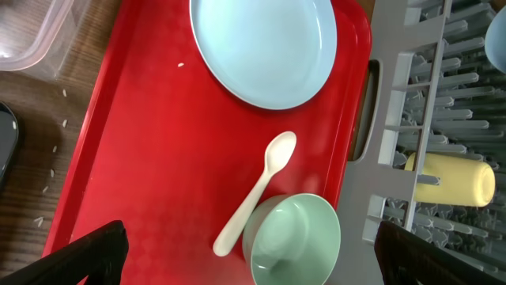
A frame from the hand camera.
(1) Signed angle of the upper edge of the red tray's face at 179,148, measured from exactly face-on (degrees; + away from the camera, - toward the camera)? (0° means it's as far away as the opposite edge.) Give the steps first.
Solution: Normal (right, down, forward): x=0.46, y=0.03, z=-0.89
Result: -3
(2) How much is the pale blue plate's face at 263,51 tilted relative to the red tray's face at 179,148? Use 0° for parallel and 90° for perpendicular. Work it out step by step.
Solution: Normal (right, down, forward): x=0.46, y=0.03, z=-0.89
Other normal: x=0.46, y=0.03, z=-0.89
Result: 1°
